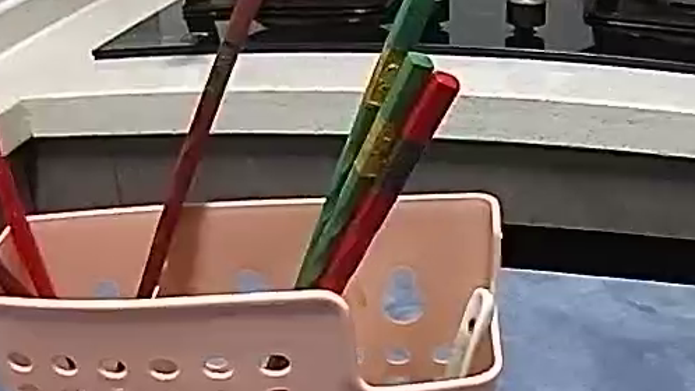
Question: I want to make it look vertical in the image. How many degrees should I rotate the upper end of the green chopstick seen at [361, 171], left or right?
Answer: Turn it left by 28°.

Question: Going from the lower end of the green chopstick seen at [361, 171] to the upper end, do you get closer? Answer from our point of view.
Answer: Yes.

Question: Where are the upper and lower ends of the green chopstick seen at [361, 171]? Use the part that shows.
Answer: [425, 56] and [300, 288]

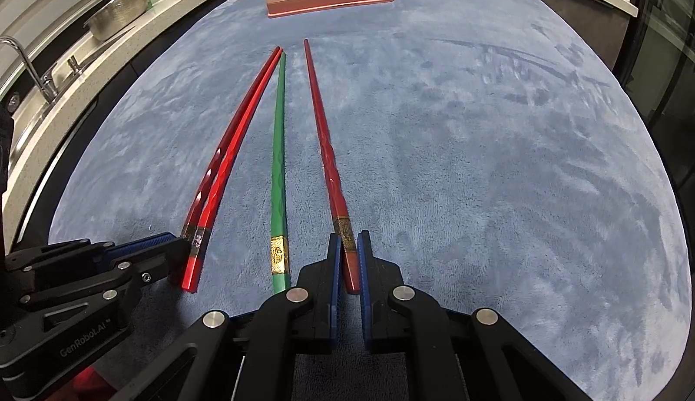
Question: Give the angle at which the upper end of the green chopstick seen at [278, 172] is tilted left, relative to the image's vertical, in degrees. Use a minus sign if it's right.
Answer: 0

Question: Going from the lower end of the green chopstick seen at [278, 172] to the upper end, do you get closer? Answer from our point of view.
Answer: No.

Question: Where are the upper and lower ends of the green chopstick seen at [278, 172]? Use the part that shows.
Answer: [283, 51] and [282, 293]

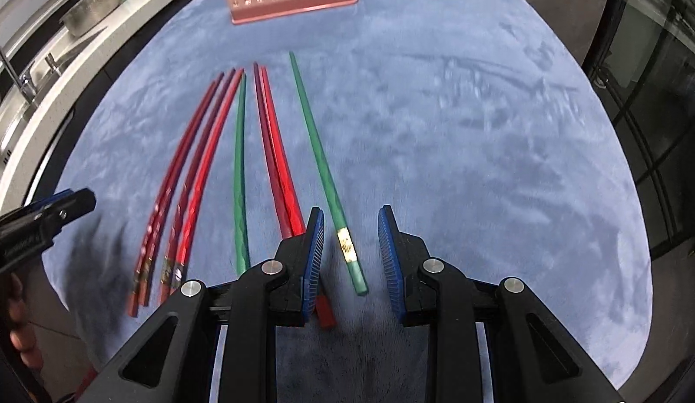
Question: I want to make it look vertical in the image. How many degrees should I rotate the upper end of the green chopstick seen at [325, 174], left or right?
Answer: Turn it right by 17°.

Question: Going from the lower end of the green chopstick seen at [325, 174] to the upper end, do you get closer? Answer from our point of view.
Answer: No.

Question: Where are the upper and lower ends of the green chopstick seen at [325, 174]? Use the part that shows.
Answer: [291, 51] and [363, 295]

